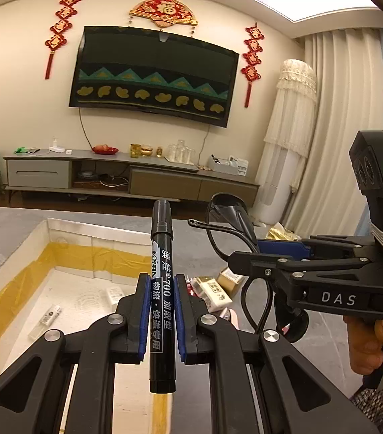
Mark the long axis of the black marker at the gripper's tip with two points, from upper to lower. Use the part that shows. (160, 200) and (162, 393)
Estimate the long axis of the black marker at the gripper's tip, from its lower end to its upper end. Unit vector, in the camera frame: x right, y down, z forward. x=-0.10, y=-0.76, z=0.65
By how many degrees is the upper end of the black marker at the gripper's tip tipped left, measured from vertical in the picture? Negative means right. 1
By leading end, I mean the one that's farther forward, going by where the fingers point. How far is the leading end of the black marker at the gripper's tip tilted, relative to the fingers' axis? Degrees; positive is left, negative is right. 0
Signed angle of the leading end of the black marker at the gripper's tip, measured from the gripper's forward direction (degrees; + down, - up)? -36
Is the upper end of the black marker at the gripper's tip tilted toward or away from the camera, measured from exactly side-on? away from the camera
